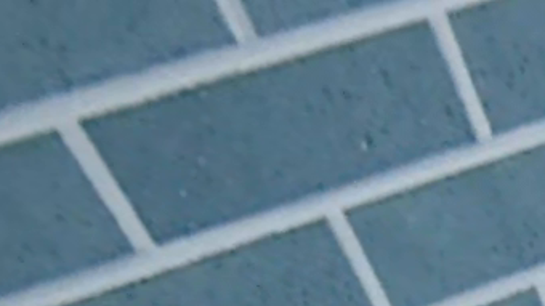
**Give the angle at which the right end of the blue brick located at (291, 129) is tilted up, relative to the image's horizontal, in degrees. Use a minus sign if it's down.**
18

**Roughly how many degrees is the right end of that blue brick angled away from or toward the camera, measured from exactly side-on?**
away by 5 degrees

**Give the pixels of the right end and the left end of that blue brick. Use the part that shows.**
(450, 77) and (120, 186)

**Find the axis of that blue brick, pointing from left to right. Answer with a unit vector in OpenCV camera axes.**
(0.90, -0.42, 0.08)

